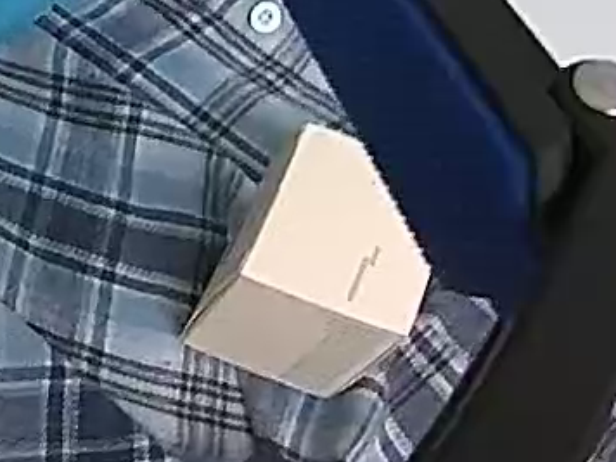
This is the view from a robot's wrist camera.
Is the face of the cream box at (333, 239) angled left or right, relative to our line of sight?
Right
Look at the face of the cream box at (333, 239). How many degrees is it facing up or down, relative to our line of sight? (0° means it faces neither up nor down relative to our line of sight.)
Up by 27 degrees
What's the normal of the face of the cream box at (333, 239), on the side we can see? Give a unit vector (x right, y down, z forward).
[0.34, -0.44, -0.83]
